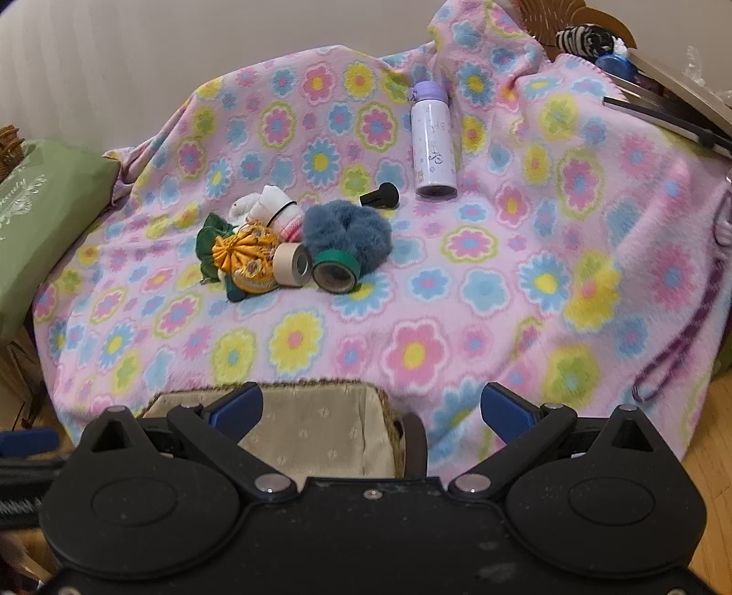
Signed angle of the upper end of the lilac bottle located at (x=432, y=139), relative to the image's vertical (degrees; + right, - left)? -5
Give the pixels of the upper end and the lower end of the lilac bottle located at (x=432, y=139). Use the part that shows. (x=427, y=81) and (x=436, y=198)
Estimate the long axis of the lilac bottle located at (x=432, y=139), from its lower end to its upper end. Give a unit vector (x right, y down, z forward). x=-0.02, y=-1.00, z=0.00
